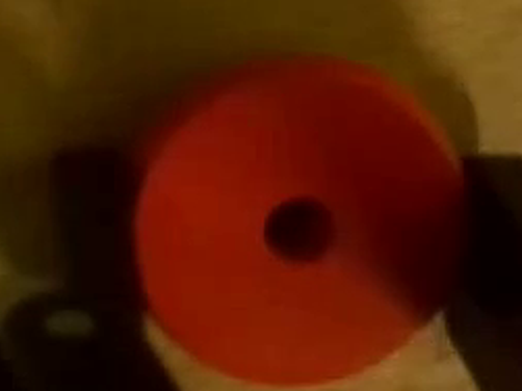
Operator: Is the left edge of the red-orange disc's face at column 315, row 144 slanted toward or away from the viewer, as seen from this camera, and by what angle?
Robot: 15° toward the viewer
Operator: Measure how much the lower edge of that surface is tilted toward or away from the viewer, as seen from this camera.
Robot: 13° away from the viewer
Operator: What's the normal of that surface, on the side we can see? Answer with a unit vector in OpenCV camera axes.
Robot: x=0.22, y=0.25, z=-0.94
